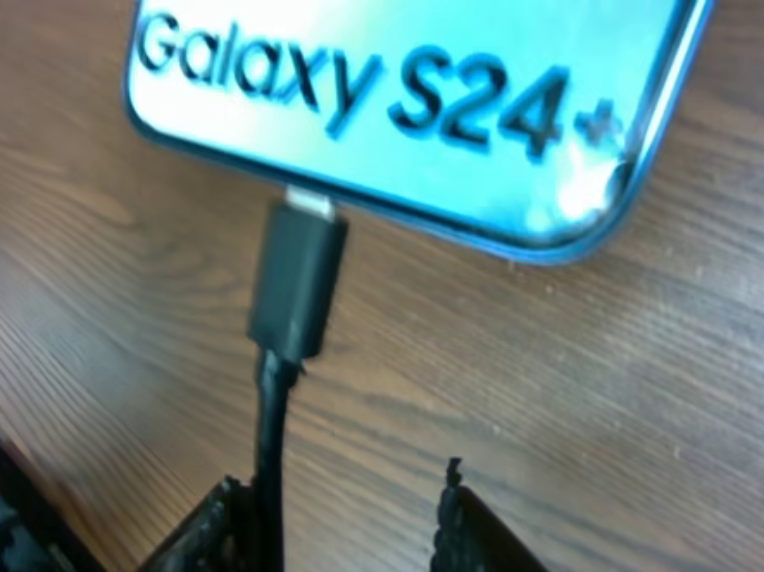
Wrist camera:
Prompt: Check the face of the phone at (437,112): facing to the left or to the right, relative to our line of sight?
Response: Left

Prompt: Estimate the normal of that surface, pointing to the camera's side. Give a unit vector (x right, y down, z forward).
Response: [-0.34, 0.04, -0.94]

